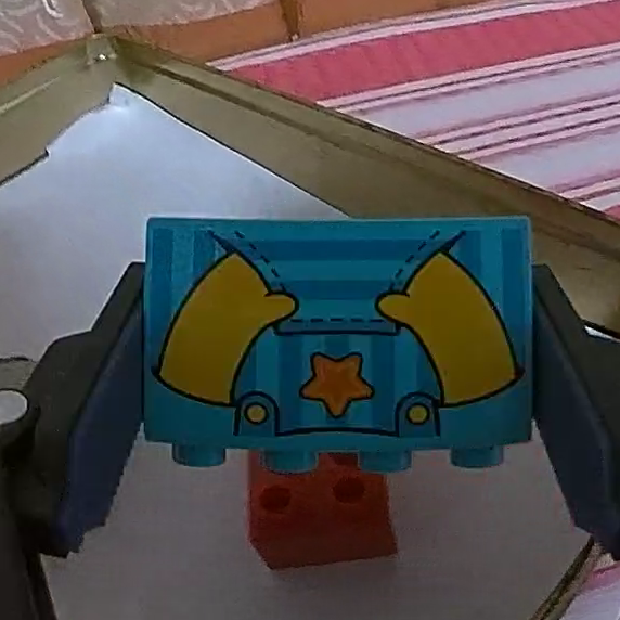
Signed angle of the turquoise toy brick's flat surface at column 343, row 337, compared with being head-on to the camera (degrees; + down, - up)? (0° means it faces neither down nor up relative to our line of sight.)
0
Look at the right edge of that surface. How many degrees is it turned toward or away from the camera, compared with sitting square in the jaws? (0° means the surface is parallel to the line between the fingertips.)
0°
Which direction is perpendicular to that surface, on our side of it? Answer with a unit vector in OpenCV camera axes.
(-0.03, -0.04, -1.00)
